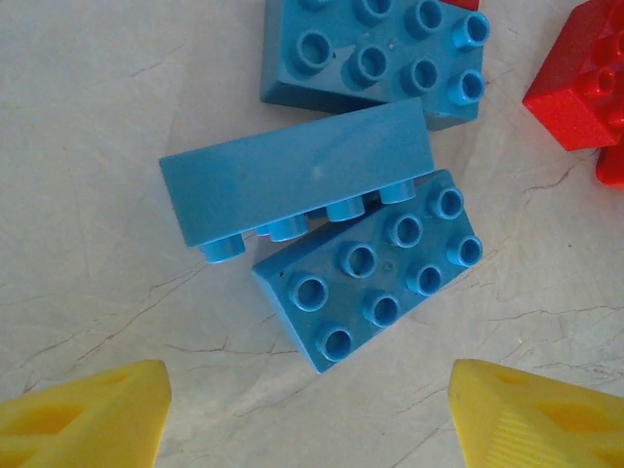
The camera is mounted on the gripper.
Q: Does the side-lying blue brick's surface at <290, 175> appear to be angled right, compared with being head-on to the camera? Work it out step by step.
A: Normal (right, down, forward): (0.35, 0.07, -0.93)
Result: yep
